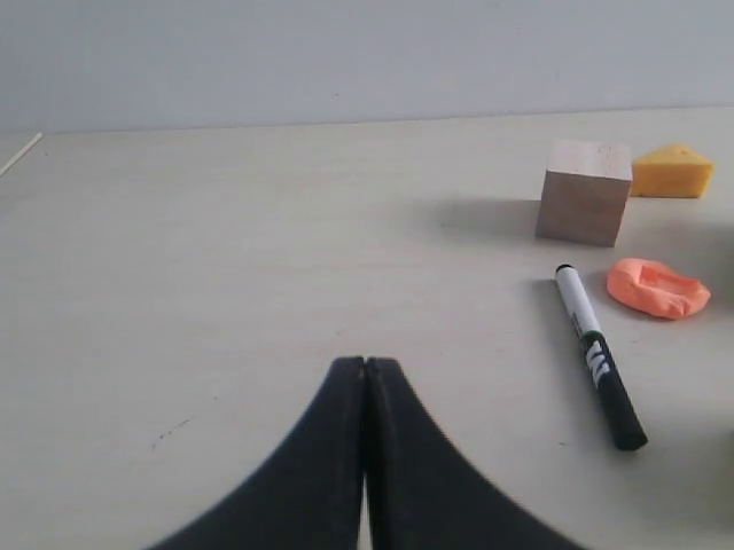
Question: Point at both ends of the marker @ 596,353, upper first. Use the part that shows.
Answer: 561,265 and 634,450

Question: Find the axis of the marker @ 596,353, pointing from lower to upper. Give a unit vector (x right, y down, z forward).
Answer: (0.04, -0.62, 0.78)

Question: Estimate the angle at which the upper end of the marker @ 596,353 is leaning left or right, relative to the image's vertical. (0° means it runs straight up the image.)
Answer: 22 degrees left.

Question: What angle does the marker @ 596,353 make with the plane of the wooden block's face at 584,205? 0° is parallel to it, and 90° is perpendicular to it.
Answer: 74 degrees.

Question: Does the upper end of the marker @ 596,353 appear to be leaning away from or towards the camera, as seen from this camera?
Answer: Away.

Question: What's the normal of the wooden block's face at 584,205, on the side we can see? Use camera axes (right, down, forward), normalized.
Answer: (-0.31, 0.60, -0.74)

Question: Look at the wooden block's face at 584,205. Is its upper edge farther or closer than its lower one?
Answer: Closer.

